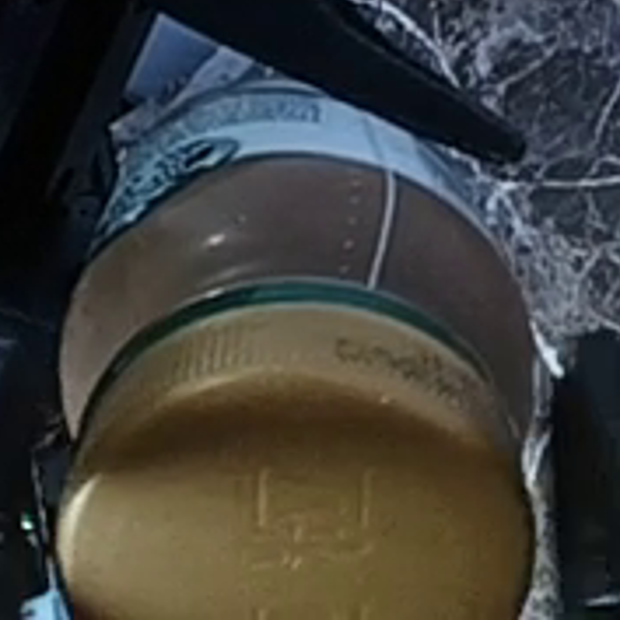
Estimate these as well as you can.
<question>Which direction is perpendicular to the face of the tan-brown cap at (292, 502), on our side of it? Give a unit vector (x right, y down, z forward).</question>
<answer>[0.04, 0.11, -0.99]</answer>
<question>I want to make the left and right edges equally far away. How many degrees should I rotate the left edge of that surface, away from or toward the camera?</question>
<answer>Turn it 1° away from the camera</answer>
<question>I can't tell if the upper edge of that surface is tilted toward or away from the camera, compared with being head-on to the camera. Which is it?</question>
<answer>Toward</answer>
